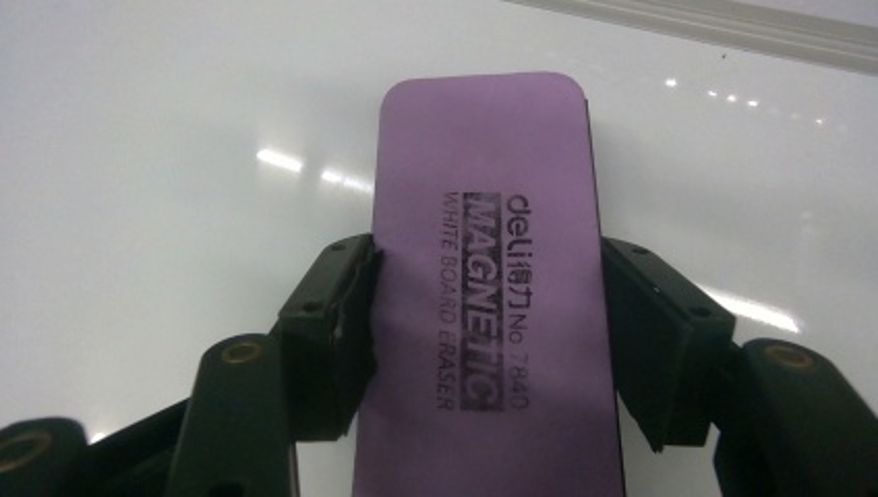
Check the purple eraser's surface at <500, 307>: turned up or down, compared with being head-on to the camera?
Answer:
up
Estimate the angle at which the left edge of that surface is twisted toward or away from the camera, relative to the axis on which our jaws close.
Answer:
7° away from the camera
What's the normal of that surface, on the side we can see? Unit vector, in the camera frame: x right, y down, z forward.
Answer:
x=-0.11, y=-0.30, z=-0.95
